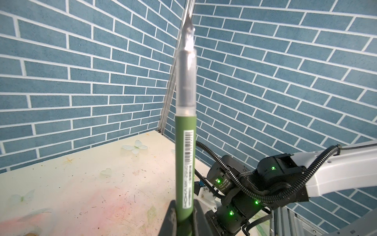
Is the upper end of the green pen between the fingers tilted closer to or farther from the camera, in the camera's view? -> closer to the camera
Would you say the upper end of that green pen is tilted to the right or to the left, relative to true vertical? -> to the left
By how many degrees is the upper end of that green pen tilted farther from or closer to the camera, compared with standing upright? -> 11 degrees farther from the camera
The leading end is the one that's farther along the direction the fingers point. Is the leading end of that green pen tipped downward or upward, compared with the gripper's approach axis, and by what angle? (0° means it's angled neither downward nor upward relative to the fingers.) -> 75 degrees upward
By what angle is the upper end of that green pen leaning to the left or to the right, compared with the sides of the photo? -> 1 degree to the right
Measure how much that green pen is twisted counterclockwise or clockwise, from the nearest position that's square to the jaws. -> 1 degree clockwise
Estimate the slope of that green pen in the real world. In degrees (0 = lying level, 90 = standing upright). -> 69 degrees
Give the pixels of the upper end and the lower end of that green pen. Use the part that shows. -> [187, 16] and [184, 224]
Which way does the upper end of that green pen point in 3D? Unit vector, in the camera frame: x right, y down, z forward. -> x=0.02, y=-0.99, z=-0.12
